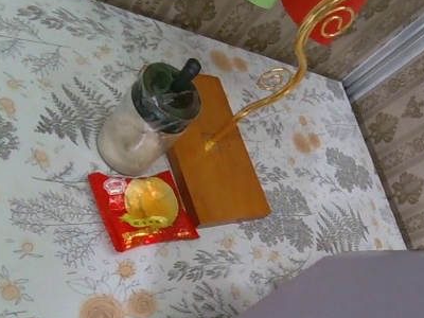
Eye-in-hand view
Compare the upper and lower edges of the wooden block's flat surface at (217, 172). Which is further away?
upper
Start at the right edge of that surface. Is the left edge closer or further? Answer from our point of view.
closer
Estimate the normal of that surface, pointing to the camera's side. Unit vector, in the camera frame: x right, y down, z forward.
[0.56, -0.48, -0.68]
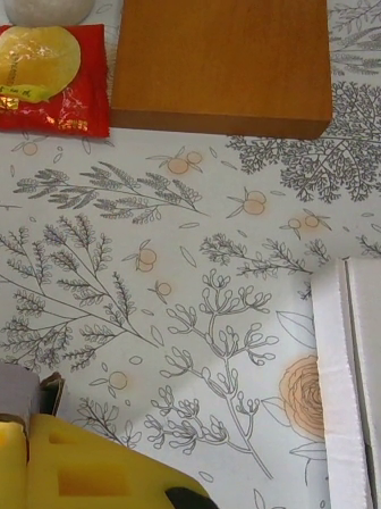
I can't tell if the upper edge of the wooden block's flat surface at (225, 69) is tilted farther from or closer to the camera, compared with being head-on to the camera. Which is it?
farther
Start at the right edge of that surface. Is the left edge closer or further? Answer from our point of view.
closer
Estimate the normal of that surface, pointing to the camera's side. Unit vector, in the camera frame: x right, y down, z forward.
[0.21, -0.35, -0.91]
